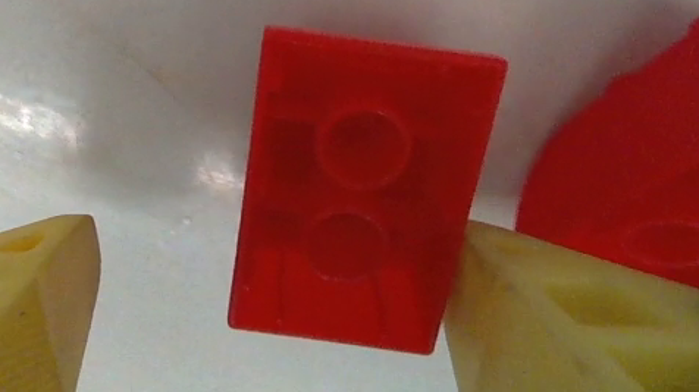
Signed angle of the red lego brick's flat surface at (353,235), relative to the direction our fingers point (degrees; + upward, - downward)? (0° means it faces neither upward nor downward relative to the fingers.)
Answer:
11
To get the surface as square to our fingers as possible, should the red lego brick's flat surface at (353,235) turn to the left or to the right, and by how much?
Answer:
turn it right by 5°
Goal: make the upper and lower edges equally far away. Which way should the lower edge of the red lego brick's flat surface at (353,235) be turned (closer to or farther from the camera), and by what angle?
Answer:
turn it closer to the camera by 34°
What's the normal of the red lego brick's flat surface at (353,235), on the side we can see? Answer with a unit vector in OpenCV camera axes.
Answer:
(0.05, 0.50, -0.86)
